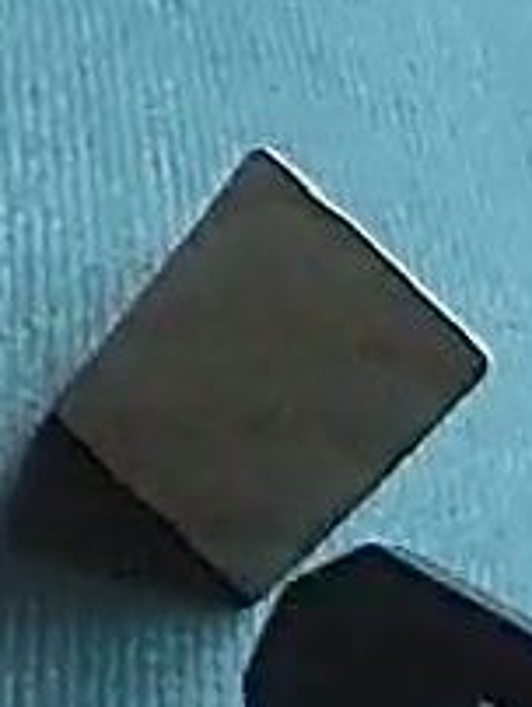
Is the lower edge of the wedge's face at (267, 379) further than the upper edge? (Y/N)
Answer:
Y
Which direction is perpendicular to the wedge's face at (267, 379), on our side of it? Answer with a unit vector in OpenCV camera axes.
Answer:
x=-0.39, y=0.46, z=-0.80
